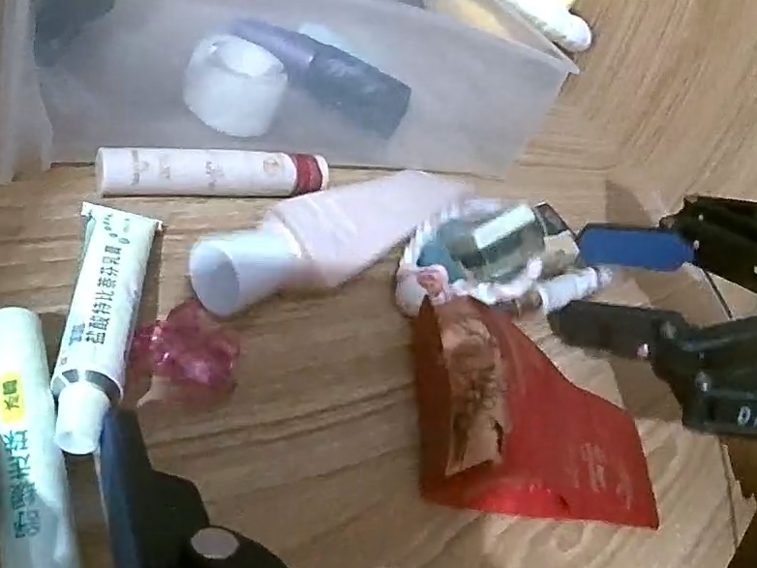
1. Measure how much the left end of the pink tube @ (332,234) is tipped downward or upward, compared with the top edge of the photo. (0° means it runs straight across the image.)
Downward by 23 deg
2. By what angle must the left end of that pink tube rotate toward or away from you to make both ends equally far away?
Turn it away from me by 58 deg
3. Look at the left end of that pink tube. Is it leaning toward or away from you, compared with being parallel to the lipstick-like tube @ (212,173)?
Toward me
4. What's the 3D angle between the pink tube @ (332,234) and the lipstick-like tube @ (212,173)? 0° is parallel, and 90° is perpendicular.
23 deg
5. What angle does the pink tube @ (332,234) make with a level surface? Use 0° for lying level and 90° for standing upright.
4 deg
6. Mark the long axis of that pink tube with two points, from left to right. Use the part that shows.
(191,292) and (469,175)
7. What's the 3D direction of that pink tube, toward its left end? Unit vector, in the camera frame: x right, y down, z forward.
x=-0.50, y=0.28, z=-0.82
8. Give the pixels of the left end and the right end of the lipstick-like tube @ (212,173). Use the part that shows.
(94,172) and (329,178)
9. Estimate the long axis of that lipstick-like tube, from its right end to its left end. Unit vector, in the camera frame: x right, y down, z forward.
x=-0.76, y=0.04, z=-0.65
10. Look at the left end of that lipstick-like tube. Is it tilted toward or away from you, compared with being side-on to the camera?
Toward me
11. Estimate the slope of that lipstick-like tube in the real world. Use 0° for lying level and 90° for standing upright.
0 deg
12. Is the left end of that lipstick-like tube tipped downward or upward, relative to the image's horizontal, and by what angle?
Upward by 2 deg
